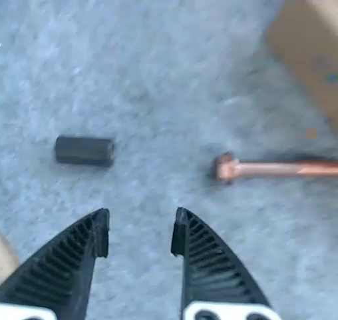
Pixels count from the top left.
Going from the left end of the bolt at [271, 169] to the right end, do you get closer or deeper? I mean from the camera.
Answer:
deeper
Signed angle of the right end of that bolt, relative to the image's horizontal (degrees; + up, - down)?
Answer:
1
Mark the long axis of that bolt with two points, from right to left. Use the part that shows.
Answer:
[337, 168] and [213, 169]
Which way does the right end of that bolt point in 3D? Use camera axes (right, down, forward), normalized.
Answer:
(0.99, -0.01, 0.15)
